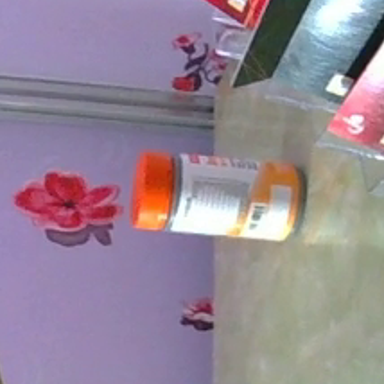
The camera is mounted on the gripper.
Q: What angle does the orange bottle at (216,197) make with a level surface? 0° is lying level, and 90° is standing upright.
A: 89°
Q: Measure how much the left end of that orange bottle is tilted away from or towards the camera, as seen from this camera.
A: 14° towards
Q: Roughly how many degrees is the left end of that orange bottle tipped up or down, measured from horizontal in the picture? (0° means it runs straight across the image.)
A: 6° up
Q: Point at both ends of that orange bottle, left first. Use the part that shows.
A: (133,189) and (303,206)
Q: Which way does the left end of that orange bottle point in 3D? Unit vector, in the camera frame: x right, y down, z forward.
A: x=-0.97, y=-0.12, z=-0.21
